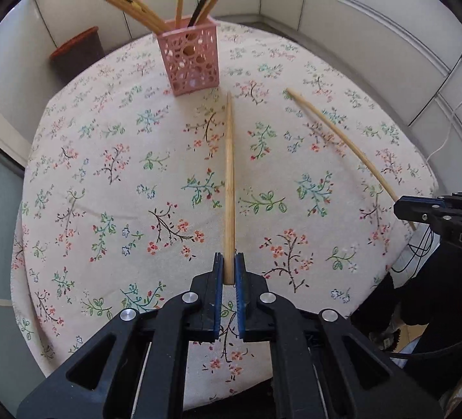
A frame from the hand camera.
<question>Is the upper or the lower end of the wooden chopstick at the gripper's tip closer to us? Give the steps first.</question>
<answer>Ends: upper (229, 92); lower (229, 284)
Axis, lower to upper (right, down, forward): x=0.00, y=-0.85, z=0.52
Result: lower</answer>
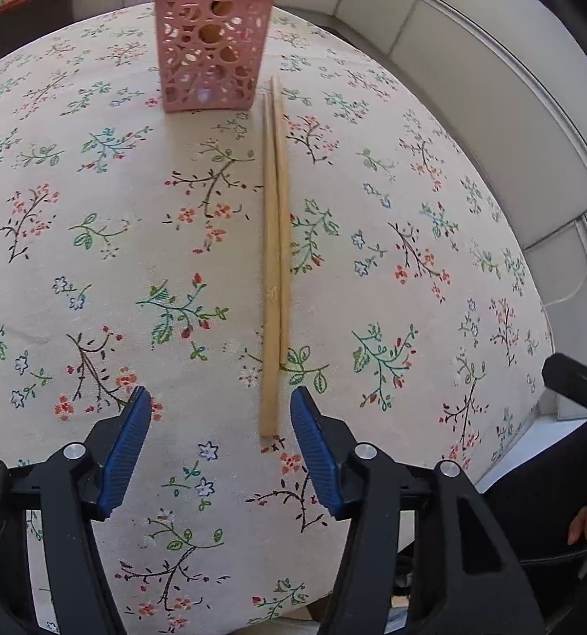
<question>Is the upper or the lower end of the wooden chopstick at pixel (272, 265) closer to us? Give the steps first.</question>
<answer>Ends: upper (266, 95); lower (266, 436)
Axis, lower to upper (right, down, forward): x=0.00, y=-0.97, z=0.26
Result: lower</answer>
